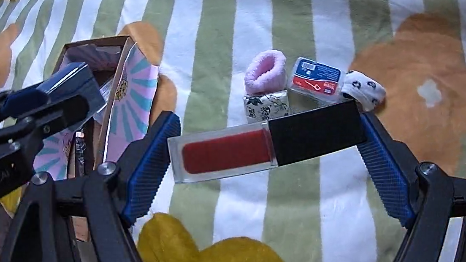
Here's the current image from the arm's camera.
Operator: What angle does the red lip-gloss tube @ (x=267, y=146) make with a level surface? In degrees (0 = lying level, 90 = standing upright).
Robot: 7 deg
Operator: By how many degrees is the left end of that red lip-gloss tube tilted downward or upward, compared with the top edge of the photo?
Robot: 13 deg downward
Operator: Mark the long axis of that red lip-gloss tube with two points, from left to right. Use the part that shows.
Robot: (x=171, y=163) and (x=361, y=119)
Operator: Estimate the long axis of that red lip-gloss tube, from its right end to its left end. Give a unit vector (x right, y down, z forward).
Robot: x=-0.97, y=0.21, z=0.09
